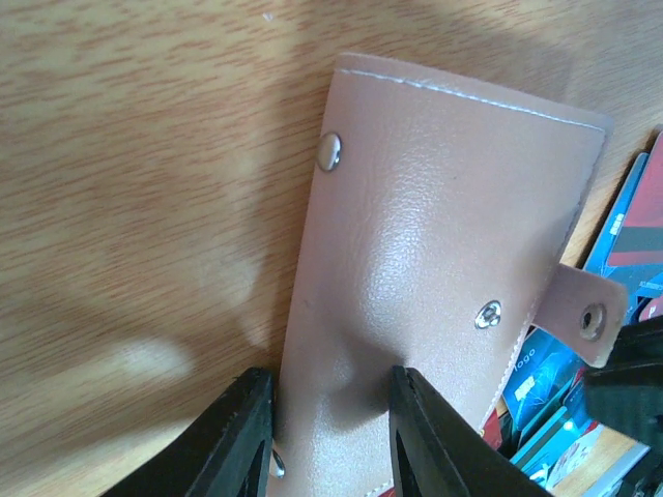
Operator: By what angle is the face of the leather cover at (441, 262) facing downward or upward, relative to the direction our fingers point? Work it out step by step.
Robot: Normal (right, down, forward): (0.50, 0.41, -0.76)
Fingers: (0.01, -0.44, 0.90)
Result: 2 degrees downward.
